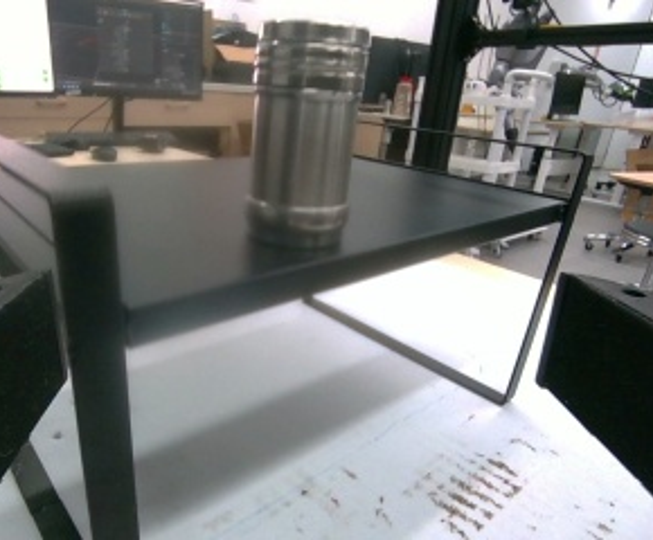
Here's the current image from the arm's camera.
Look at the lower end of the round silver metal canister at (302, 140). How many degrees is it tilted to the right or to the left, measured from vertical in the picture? 5 deg to the left
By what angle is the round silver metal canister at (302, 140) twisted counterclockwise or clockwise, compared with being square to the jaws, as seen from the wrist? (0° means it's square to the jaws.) 3 deg clockwise
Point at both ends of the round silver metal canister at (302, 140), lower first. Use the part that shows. (292, 246) and (314, 21)
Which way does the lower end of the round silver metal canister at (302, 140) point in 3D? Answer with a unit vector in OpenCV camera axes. x=-0.12, y=0.93, z=0.35
